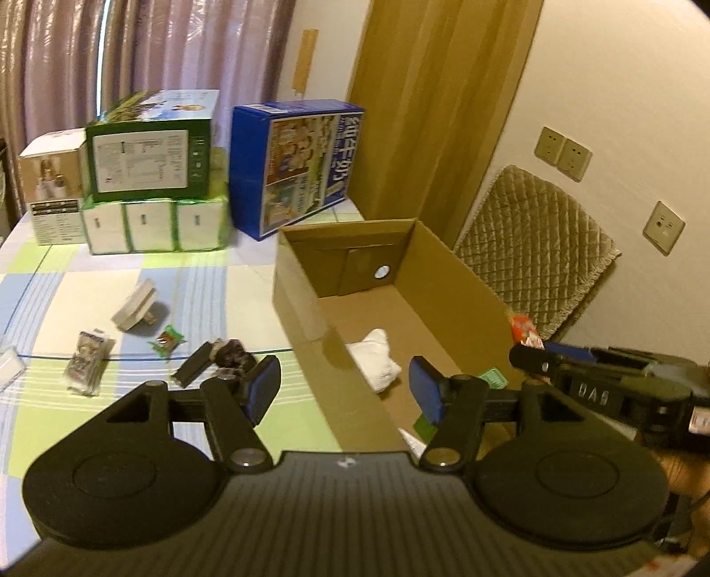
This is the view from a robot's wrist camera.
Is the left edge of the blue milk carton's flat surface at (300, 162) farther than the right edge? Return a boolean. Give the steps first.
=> Normal (right, down, forward): x=0.82, y=0.48, z=-0.31
Result: False
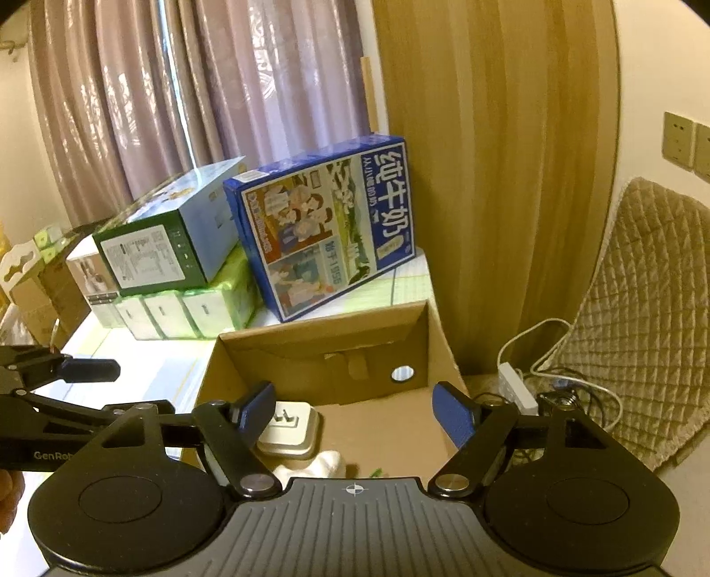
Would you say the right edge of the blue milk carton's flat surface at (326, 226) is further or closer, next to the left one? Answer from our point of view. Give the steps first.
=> Normal (right, down, forward): x=0.55, y=0.40, z=-0.74
Result: Further.
